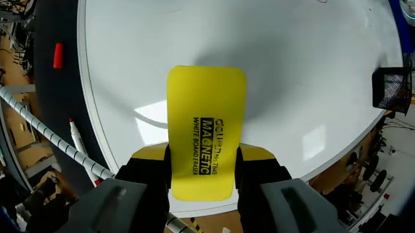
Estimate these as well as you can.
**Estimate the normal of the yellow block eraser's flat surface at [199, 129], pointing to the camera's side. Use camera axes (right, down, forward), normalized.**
(0.05, 0.26, -0.96)

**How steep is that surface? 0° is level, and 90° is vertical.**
1°.

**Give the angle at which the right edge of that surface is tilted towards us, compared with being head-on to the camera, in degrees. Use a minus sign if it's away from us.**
0

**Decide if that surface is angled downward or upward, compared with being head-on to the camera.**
Downward.

